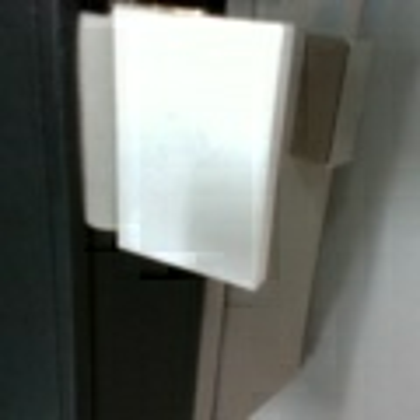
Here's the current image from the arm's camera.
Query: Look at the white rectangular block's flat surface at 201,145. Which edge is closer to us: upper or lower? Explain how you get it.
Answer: Normal (right, down, forward): (-0.49, 0.27, -0.83)
Result: upper
